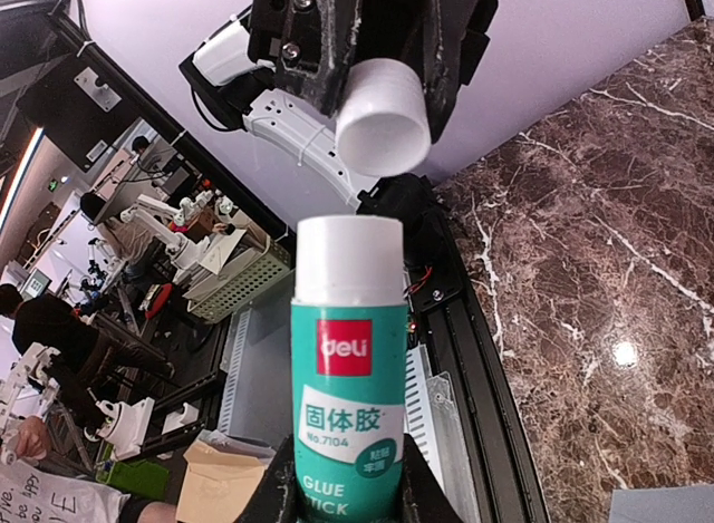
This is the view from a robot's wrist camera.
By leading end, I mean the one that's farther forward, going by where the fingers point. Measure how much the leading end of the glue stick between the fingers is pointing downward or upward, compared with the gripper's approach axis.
59 deg up

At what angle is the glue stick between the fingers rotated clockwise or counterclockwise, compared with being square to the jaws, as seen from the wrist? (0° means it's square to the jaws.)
2 deg CW

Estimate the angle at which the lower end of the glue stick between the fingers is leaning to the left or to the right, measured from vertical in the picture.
2 deg left

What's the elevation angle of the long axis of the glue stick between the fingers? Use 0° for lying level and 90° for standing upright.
33 deg

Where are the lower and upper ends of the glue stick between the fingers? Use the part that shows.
(x=342, y=522) and (x=351, y=215)

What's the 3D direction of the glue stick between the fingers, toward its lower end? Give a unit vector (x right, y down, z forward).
[-0.02, 1.00, -0.08]

